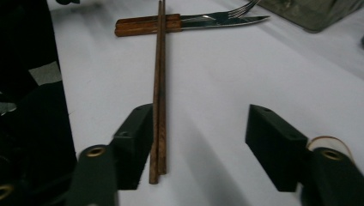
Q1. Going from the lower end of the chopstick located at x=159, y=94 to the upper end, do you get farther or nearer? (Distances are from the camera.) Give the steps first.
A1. Ends: upper x=161, y=0; lower x=158, y=183
Axis, lower to upper (right, down, forward): (-0.05, -0.83, 0.55)
Result: Farther

